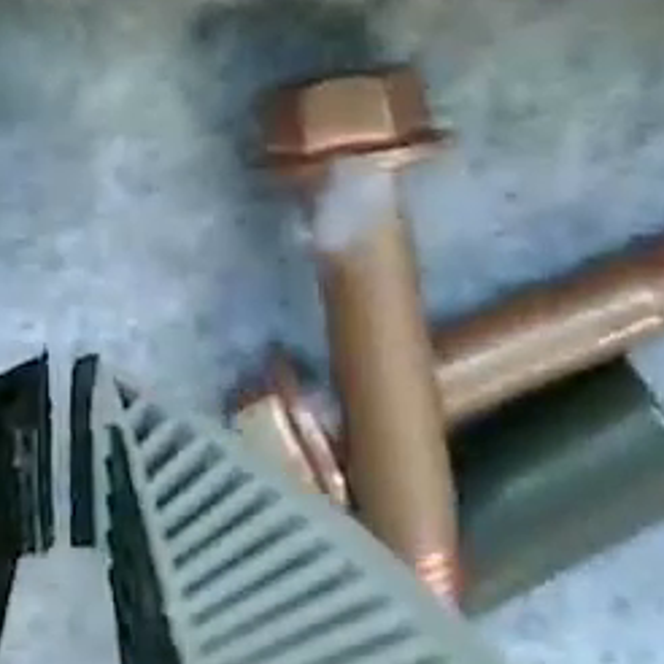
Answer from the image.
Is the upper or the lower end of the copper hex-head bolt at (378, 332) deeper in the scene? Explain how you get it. Ends: upper (338, 76); lower (420, 603)
Axis, lower to upper (right, down, forward): x=-0.14, y=-0.92, z=-0.37
Result: the lower end
